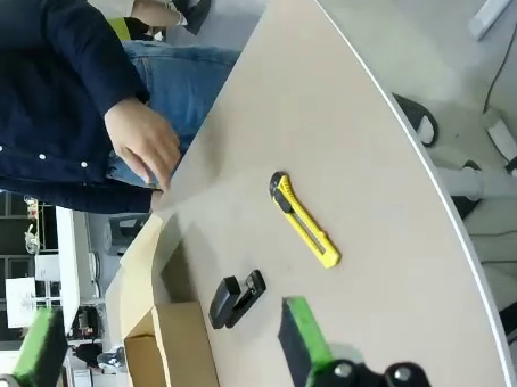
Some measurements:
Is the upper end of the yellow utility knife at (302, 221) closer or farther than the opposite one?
farther
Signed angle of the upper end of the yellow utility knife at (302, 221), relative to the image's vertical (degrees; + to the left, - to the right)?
37
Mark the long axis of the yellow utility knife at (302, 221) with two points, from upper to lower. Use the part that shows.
(268, 177) and (335, 265)
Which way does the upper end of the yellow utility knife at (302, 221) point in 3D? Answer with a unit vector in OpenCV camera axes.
x=-0.48, y=-0.64, z=0.60
